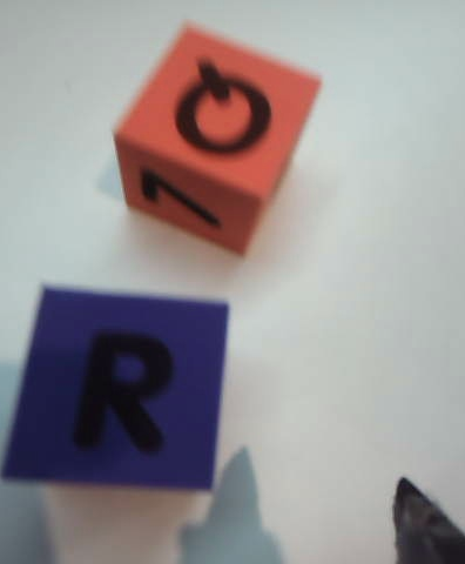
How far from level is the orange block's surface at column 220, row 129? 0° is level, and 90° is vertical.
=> 1°.
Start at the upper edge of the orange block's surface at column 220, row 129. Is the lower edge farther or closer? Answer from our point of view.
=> Closer.
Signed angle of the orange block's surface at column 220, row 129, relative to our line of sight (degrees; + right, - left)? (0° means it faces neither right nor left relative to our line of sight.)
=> 5
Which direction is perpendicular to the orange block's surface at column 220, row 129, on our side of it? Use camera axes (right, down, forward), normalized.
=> x=0.10, y=-0.35, z=-0.93
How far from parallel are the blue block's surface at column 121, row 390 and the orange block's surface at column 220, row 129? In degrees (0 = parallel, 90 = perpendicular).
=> 1°.
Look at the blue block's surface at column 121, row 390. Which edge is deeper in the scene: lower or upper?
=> Upper.
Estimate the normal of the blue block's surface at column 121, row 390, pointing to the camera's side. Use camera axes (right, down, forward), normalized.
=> x=0.11, y=-0.35, z=-0.93
